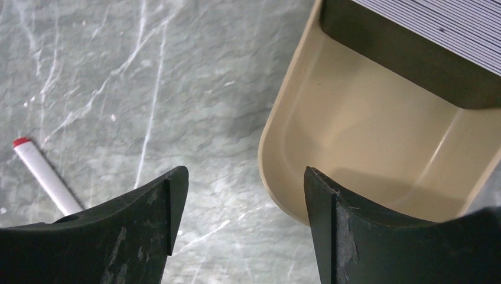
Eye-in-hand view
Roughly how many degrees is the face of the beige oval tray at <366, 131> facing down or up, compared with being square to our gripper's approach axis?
Up by 40°

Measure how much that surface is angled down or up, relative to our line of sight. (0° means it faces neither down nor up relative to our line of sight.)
Down by 8°

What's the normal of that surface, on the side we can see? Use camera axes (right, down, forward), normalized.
[-0.23, 0.17, -0.96]

